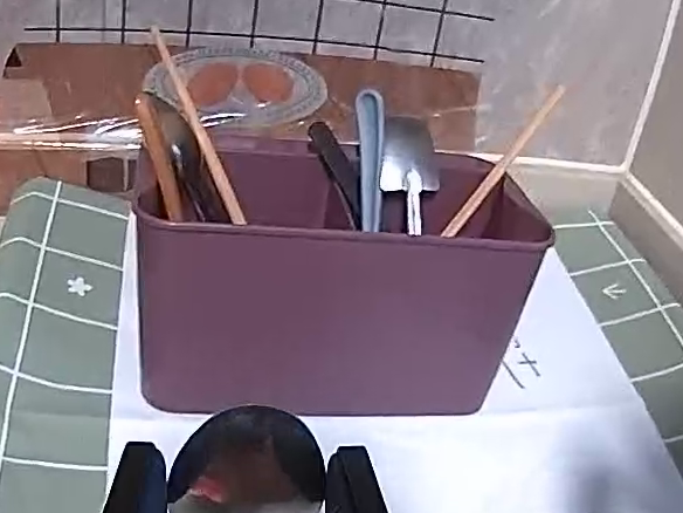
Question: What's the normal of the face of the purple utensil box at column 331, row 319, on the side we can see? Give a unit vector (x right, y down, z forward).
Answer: x=0.17, y=0.55, z=-0.82

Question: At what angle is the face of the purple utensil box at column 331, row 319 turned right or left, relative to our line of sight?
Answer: 11 degrees right

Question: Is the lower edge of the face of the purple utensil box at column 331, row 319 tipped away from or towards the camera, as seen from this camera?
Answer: away

